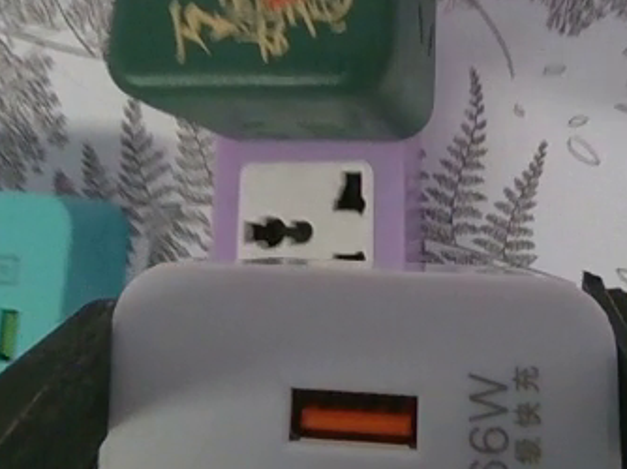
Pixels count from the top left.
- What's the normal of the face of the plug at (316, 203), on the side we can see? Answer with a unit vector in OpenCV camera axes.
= x=-0.26, y=0.00, z=-0.96
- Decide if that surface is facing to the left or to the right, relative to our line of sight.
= Left
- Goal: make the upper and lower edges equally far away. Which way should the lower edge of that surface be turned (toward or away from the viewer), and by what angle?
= Turn it 2° away from the viewer
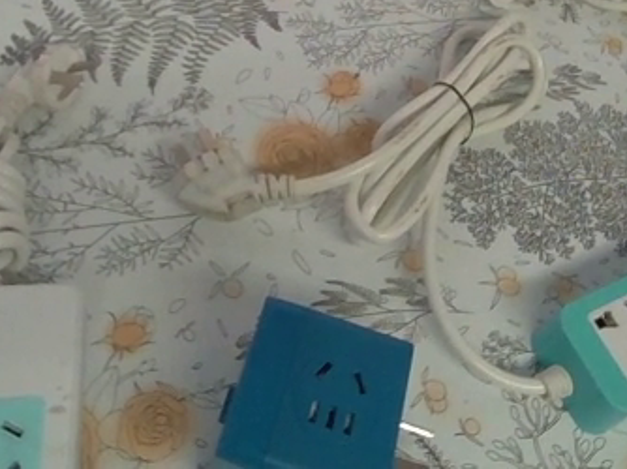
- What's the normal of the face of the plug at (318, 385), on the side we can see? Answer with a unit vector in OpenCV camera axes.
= x=0.18, y=-0.47, z=-0.87
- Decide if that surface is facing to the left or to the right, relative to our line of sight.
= Right
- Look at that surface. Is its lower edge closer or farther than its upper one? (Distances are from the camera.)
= Closer
